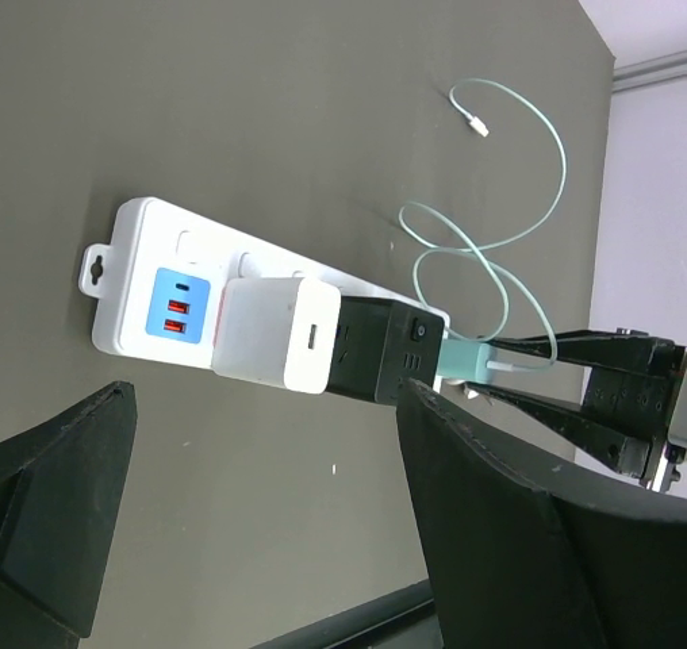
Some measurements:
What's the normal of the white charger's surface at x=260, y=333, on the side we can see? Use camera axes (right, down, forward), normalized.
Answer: x=-0.60, y=-0.17, z=-0.78
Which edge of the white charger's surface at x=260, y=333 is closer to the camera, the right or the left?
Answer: The right edge
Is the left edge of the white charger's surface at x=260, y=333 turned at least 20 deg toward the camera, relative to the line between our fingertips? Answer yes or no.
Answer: No
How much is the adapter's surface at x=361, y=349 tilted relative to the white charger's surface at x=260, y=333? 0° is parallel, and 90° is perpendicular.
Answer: 1 deg
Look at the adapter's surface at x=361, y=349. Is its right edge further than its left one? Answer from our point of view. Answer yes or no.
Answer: No
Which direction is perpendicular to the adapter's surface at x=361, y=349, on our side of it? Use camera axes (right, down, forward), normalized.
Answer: x=-0.59, y=-0.16, z=-0.79
